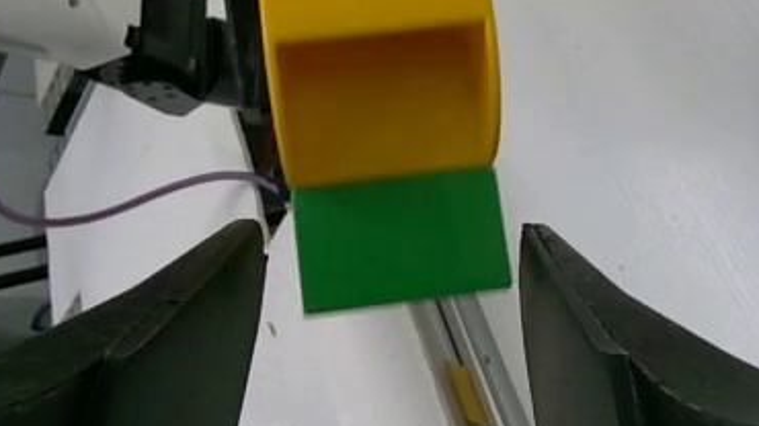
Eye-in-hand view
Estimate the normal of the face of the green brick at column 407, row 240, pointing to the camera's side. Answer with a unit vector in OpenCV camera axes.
x=-0.02, y=0.11, z=-0.99
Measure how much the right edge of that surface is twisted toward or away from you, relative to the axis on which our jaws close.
away by 2 degrees
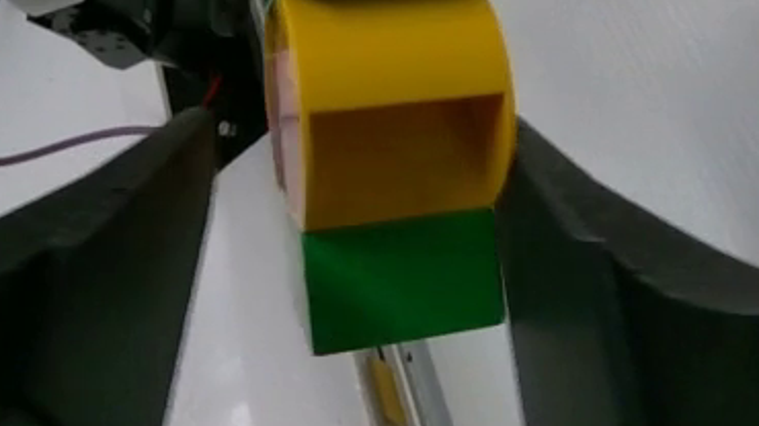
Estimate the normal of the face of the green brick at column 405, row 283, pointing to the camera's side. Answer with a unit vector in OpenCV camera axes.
x=0.21, y=0.36, z=-0.91
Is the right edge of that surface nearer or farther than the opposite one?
farther
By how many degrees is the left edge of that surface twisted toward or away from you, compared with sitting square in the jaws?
toward by 13 degrees
